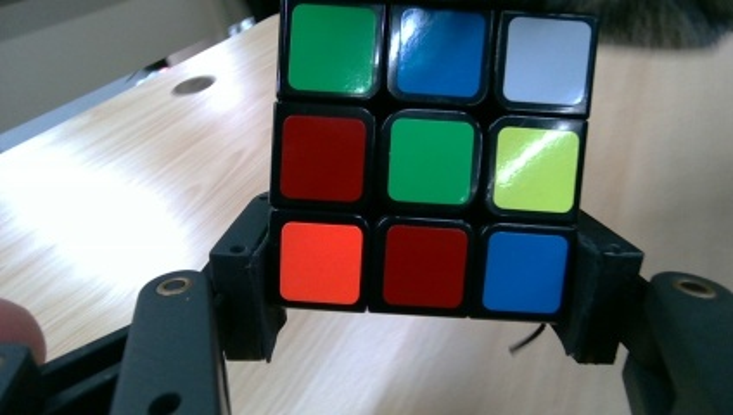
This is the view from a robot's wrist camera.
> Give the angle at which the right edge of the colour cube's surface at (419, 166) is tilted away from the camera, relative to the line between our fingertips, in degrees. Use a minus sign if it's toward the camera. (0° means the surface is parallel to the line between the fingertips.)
-2
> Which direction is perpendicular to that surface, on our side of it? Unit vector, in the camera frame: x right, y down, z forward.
(-0.04, 0.12, -0.99)
